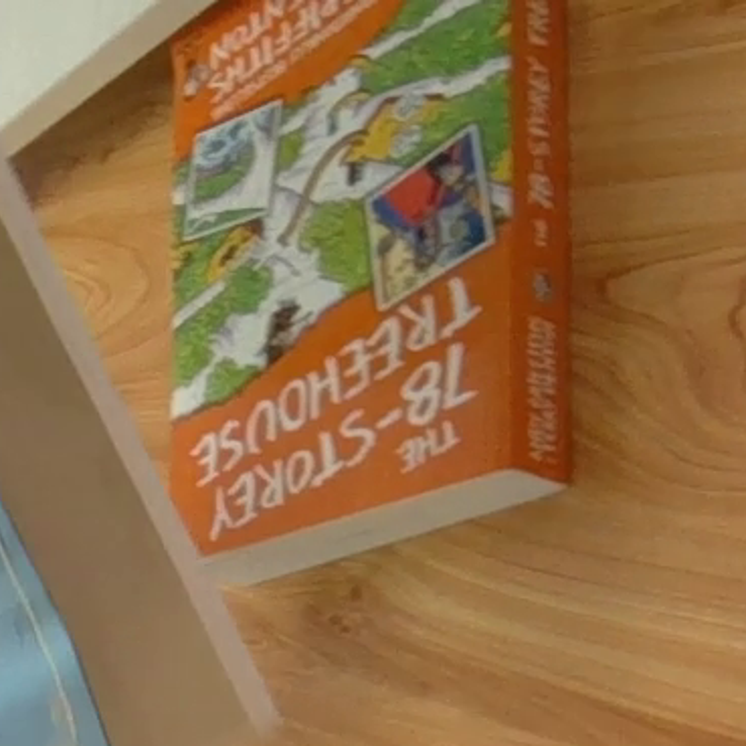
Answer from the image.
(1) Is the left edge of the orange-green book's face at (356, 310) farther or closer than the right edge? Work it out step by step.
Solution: Normal (right, down, forward): (-0.66, -0.27, -0.70)
Result: Farther.
